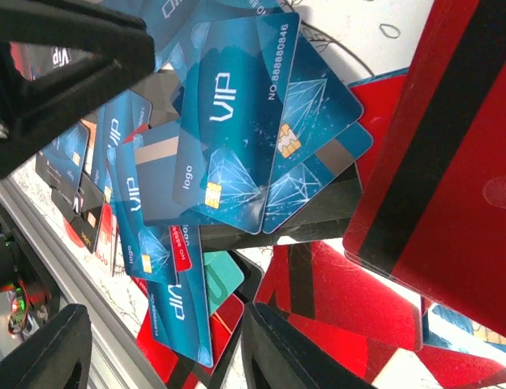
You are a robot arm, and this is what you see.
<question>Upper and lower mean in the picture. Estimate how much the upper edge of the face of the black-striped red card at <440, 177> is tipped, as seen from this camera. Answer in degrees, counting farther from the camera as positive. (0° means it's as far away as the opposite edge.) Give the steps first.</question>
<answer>Normal (right, down, forward): x=-0.60, y=0.11, z=-0.79
Result: -4</answer>
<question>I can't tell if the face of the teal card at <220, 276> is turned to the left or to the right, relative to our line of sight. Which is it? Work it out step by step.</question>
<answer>Normal (right, down, forward): x=-0.55, y=0.13, z=-0.83
Result: To the left</answer>
